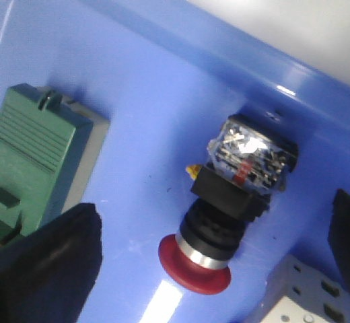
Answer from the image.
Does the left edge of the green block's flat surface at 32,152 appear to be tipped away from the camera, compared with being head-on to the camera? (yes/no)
yes

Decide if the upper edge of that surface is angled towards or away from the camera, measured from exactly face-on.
towards the camera

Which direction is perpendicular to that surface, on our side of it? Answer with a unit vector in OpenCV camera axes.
(-0.29, 0.25, -0.92)

